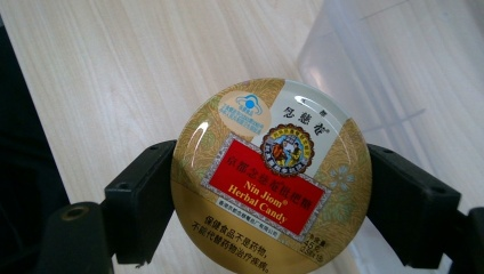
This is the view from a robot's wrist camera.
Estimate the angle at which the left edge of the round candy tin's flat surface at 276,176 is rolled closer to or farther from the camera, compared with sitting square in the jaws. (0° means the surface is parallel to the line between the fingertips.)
2° farther

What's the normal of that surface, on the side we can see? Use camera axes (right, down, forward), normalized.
x=-0.02, y=0.00, z=-1.00

